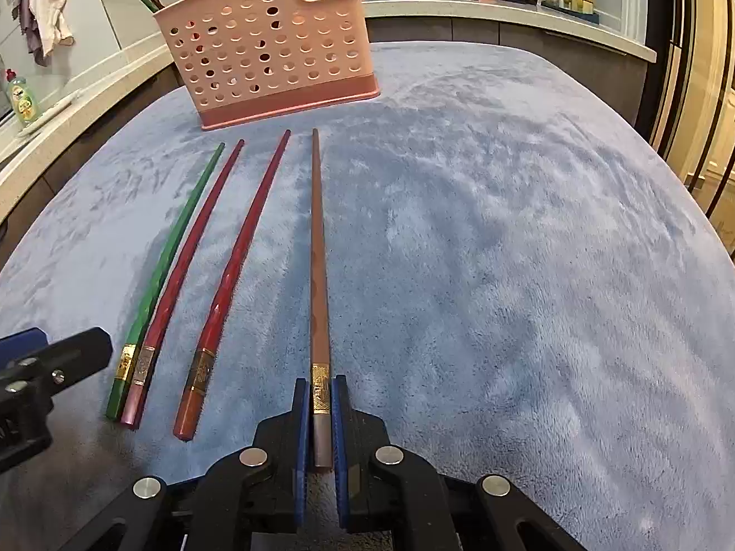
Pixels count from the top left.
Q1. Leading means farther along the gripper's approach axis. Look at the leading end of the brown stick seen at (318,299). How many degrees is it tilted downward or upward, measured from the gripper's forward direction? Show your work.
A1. Ends: upper (315,129); lower (323,469)
Axis, lower to upper (right, down, forward): x=-0.11, y=-0.74, z=0.66
Fingers: x=-0.13, y=-0.17, z=0.98
Result: 38° up

